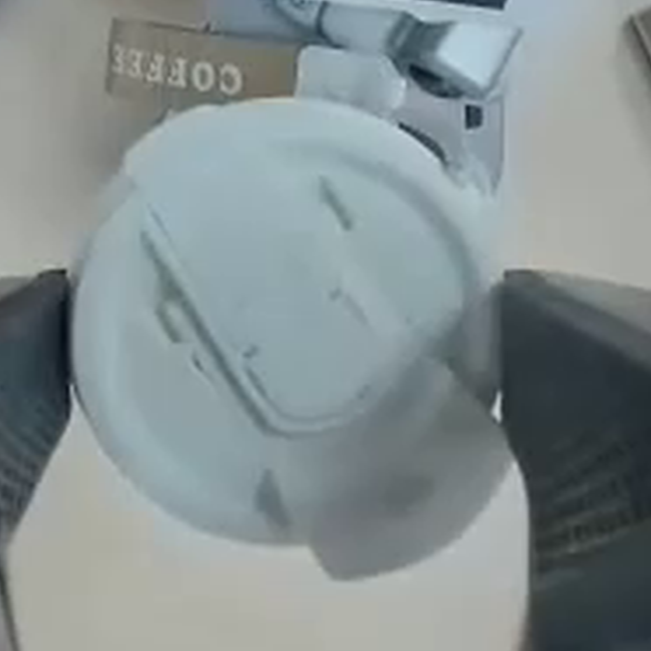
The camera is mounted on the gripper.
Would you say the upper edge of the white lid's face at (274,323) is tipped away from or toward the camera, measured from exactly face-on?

toward

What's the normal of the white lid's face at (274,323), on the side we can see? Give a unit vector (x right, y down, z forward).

x=0.14, y=0.32, z=-0.94

